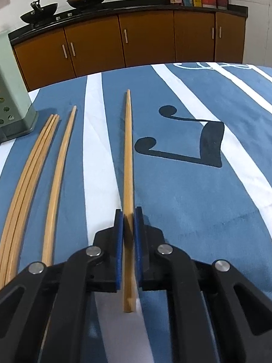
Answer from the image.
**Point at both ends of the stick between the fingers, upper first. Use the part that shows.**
(x=128, y=89) and (x=129, y=312)

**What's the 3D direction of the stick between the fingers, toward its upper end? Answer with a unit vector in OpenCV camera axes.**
[-0.03, -0.80, 0.60]

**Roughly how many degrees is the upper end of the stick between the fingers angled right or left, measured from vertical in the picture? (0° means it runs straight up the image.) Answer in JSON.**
{"direction": "none", "degrees": 0}

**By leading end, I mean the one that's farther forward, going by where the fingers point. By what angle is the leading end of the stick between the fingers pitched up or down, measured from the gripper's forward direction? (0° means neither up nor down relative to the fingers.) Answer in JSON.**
{"direction": "up", "degrees": 35}

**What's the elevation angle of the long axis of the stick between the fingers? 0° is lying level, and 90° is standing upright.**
0 degrees

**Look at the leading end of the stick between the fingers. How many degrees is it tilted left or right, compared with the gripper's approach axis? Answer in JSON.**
{"direction": "none", "degrees": 0}

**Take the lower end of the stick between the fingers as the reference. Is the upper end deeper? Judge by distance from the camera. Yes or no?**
yes

